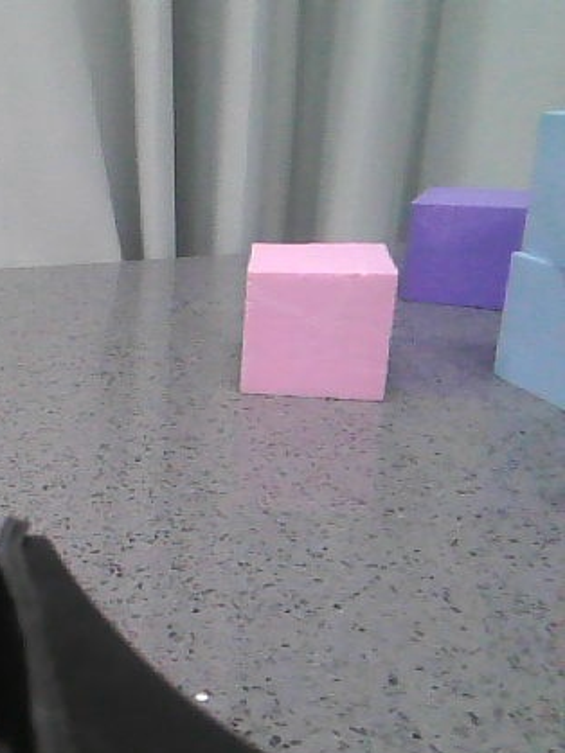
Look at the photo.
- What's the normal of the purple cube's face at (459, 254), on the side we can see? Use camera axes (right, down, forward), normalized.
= [-0.31, 0.32, -0.90]
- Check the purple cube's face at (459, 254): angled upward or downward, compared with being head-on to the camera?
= downward
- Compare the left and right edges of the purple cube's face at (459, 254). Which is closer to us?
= the right edge
